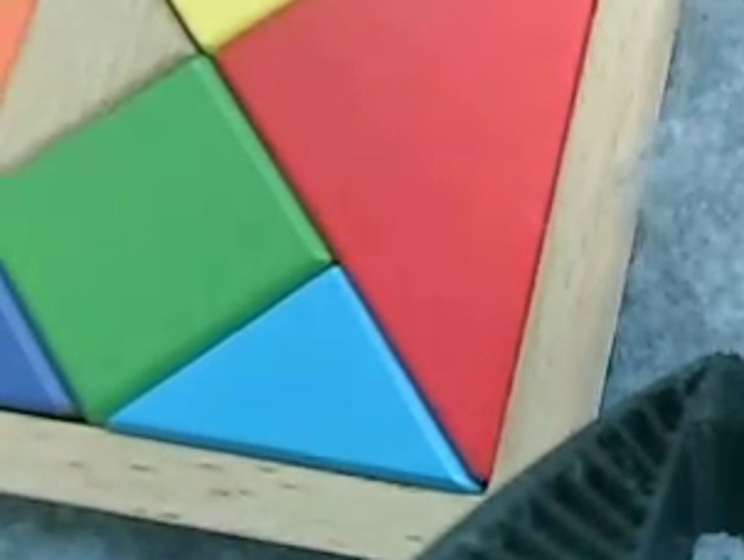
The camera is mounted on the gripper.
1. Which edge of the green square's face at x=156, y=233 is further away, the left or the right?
left
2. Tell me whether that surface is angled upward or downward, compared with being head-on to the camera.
up
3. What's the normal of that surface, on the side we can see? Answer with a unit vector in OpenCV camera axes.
x=-0.39, y=-0.16, z=-0.91
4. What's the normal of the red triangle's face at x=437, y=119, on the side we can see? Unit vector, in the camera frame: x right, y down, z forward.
x=-0.37, y=-0.16, z=-0.92
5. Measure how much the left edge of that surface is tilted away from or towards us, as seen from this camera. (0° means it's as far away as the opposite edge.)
away by 19 deg
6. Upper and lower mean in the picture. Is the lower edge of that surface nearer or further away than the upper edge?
nearer
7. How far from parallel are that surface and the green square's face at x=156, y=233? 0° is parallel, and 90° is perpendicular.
1 deg
